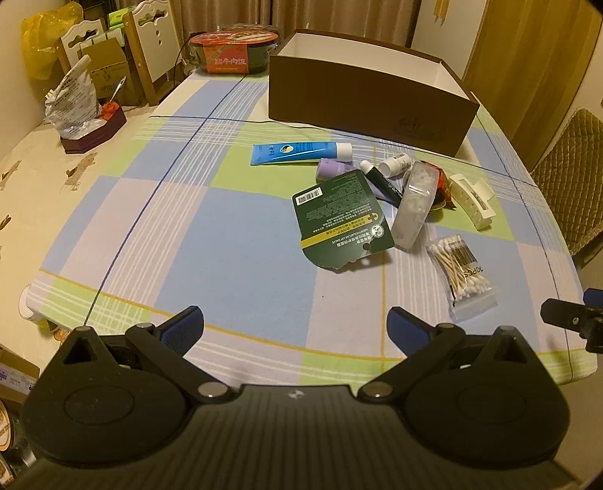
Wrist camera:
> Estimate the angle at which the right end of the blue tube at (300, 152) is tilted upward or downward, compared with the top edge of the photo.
up by 3 degrees
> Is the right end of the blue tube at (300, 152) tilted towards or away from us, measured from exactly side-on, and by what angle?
towards by 5 degrees
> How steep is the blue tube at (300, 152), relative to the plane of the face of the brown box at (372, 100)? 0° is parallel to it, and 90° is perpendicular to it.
7 degrees
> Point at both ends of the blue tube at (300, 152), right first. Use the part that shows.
(351, 150) and (250, 155)
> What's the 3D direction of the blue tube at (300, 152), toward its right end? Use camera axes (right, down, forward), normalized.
[1.00, -0.02, -0.09]
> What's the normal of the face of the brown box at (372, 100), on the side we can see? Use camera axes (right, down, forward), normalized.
[-0.16, 0.81, -0.57]
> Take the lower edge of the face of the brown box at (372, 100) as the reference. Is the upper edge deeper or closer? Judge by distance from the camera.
closer
